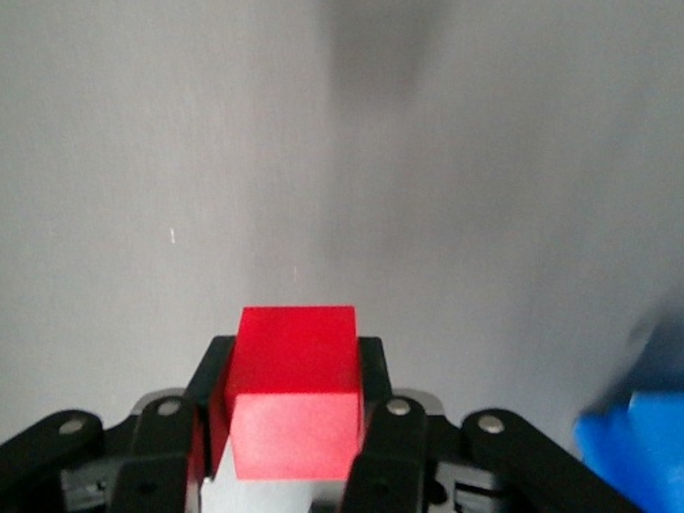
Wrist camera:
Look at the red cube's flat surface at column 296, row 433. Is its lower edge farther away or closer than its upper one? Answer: Farther away.
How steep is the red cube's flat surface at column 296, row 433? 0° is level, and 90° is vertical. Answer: 7 degrees.
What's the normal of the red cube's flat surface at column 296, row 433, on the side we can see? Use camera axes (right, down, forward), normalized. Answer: [0.04, 0.52, -0.85]
